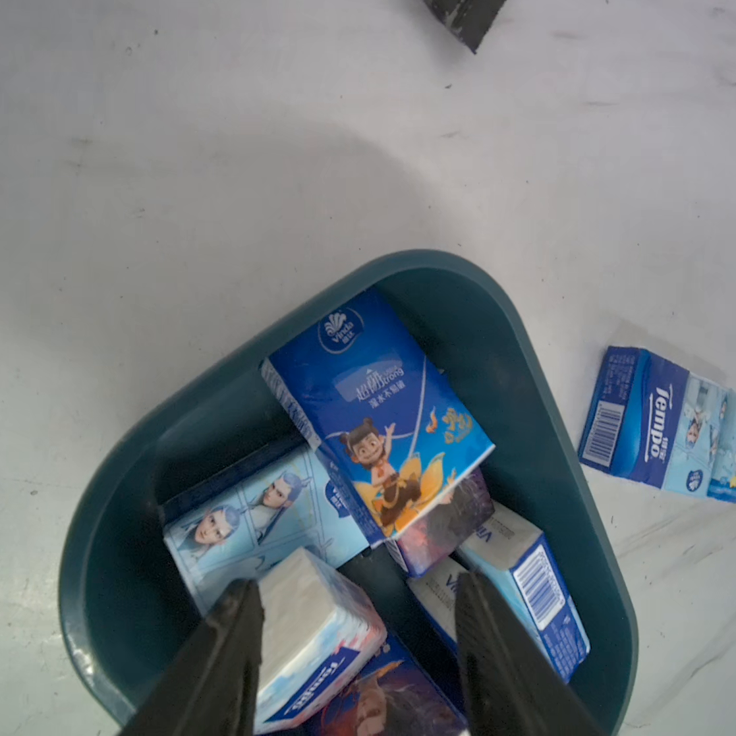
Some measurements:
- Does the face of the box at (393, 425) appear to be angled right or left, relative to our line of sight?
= right
